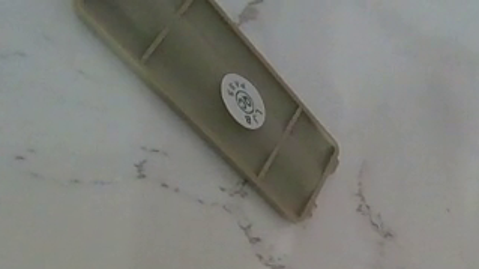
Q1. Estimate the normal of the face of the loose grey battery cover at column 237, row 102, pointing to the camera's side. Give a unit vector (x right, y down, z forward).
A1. [0.57, -0.34, -0.75]

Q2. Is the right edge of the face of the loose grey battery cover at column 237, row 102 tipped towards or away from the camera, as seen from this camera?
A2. away from the camera

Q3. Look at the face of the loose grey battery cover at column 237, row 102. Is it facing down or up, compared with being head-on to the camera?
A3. up

